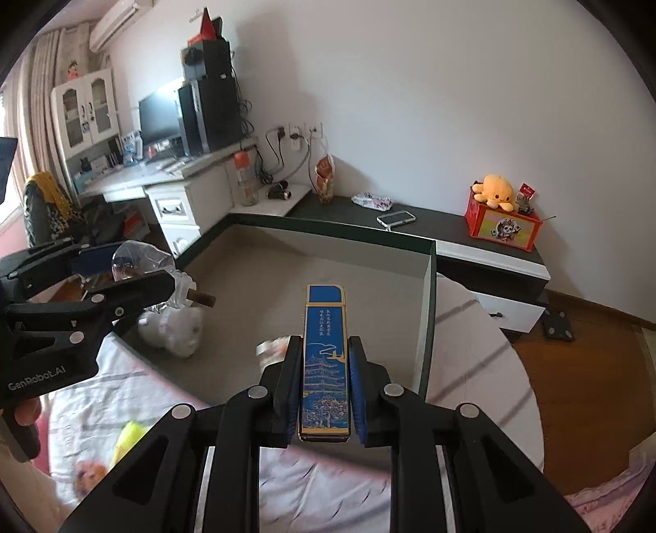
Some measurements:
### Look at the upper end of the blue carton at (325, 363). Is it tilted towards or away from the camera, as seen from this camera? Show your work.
Ends: upper (325, 285); lower (326, 441)
Axis, lower to upper (right, down, forward): x=-0.02, y=-0.57, z=0.82
Result: away from the camera

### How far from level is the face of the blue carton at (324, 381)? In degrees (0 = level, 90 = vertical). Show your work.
Normal (right, down, forward): x=0.05, y=-0.83, z=-0.55
Up: x=-0.03, y=-0.78, z=-0.63
Result: 7°

